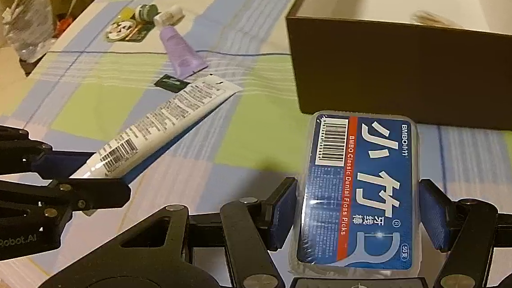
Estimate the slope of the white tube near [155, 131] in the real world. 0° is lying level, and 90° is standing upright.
2°
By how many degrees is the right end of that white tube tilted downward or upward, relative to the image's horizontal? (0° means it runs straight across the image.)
up by 37°
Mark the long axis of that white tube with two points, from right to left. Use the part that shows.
[233, 76] and [82, 190]
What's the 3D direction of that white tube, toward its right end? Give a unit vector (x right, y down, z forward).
x=0.73, y=-0.60, z=0.33
